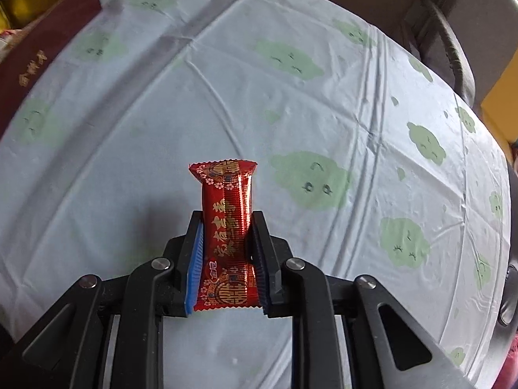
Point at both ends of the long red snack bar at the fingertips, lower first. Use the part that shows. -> (227, 310) and (224, 159)
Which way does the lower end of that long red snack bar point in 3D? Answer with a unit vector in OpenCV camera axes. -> x=0.05, y=0.99, z=-0.14
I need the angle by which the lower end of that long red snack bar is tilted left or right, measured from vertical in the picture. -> 1 degree right
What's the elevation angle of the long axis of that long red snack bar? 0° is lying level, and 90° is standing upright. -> 6 degrees
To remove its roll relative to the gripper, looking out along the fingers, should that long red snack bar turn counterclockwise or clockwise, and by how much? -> turn it 1 degree clockwise
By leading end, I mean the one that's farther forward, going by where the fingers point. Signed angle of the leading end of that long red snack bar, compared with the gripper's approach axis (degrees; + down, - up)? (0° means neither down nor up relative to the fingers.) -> -57
